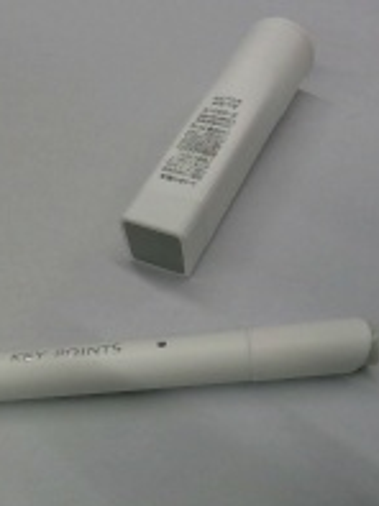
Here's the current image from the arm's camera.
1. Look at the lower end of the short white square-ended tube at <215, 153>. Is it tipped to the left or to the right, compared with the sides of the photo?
left
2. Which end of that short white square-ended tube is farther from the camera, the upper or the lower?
upper
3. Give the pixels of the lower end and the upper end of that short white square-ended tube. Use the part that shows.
<145, 264> and <297, 25>
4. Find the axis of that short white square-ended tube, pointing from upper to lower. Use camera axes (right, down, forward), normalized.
x=-0.44, y=0.75, z=-0.50
